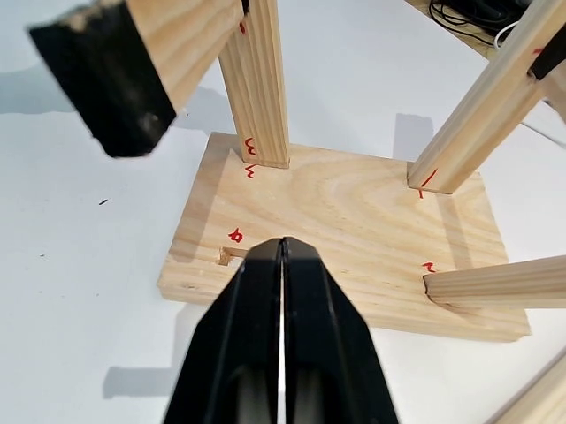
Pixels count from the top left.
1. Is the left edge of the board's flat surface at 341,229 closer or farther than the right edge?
Closer.
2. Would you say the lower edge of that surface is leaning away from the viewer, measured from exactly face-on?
No.
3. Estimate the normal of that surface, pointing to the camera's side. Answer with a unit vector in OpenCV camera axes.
[0.09, -0.51, -0.86]
